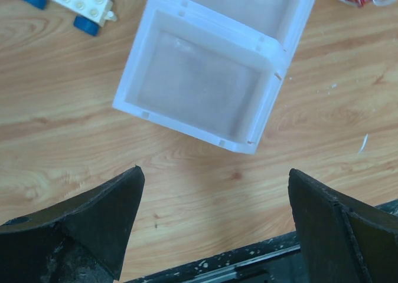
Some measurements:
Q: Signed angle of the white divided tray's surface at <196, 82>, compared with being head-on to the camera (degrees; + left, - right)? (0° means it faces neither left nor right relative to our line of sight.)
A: -3
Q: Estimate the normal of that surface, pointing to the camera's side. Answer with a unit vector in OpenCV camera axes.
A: [0.06, 0.14, -0.99]
